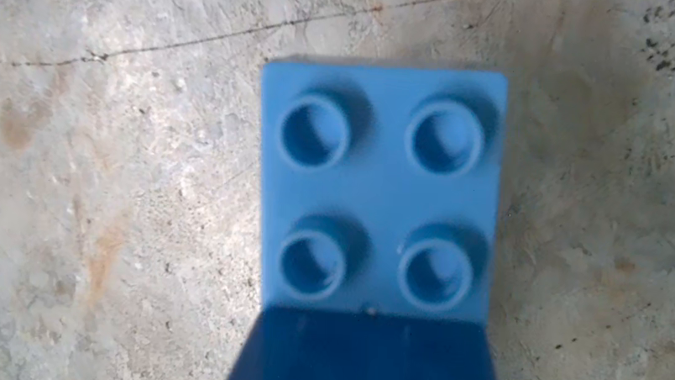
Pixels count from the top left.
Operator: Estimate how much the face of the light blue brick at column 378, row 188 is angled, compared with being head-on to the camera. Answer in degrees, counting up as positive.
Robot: -8
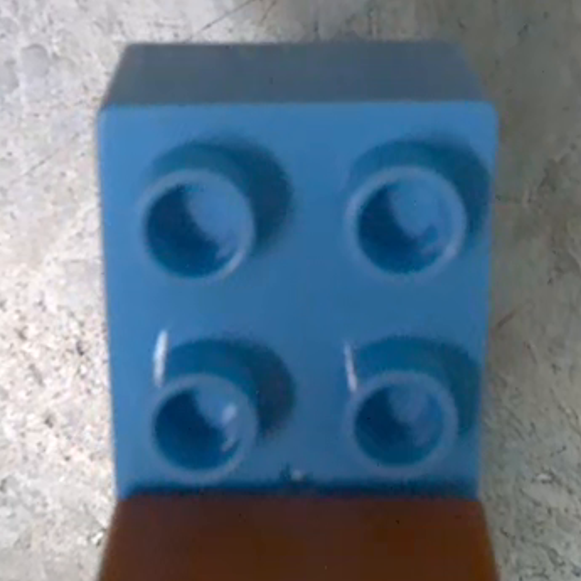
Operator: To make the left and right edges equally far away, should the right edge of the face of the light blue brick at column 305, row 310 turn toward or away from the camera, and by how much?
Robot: 0°
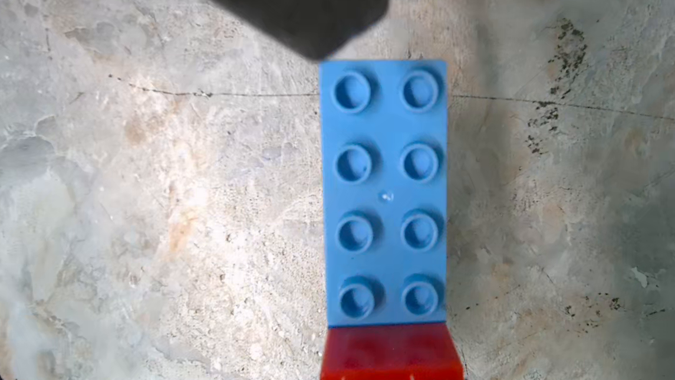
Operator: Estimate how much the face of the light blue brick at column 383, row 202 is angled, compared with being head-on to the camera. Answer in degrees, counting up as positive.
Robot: -8
